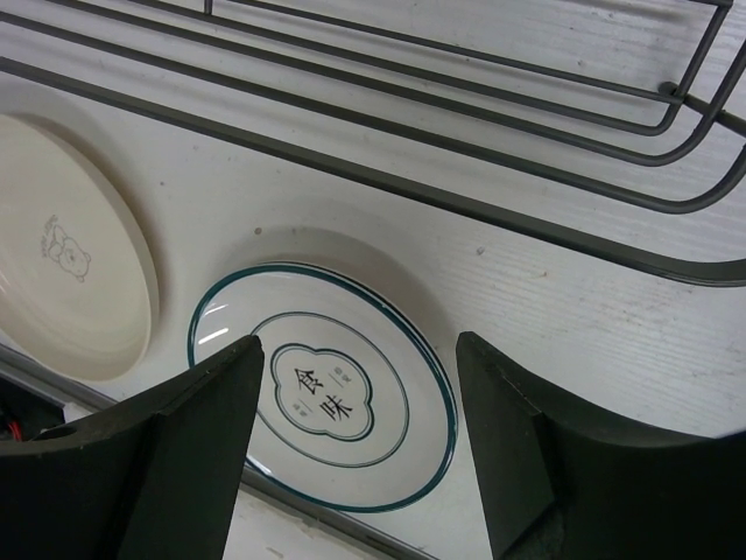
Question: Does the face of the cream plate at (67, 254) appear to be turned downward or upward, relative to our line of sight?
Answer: Down

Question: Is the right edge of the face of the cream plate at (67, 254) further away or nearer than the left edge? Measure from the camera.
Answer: Nearer

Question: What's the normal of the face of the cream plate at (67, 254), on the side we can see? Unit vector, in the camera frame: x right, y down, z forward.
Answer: [-0.35, 0.37, -0.86]

